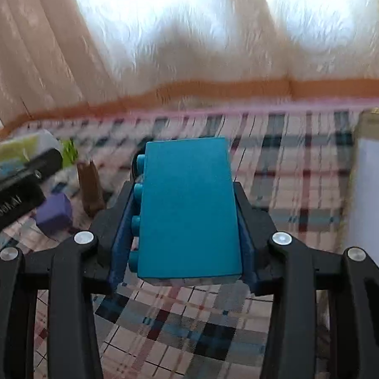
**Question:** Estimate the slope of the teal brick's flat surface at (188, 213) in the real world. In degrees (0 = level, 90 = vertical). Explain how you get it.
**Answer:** Normal (right, down, forward): (-0.07, -0.41, -0.91)
Up: (-0.24, -0.69, -0.68)
Result: 23°

